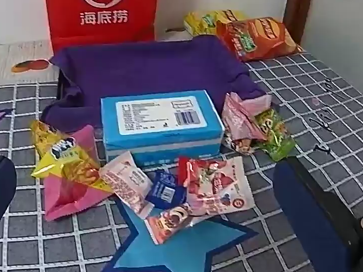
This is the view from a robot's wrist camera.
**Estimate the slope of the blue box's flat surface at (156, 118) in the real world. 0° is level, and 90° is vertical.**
3°

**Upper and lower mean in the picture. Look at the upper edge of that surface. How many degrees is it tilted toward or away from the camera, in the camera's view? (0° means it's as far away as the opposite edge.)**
47° away from the camera

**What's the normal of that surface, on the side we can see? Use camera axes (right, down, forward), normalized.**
(0.11, -0.69, -0.72)

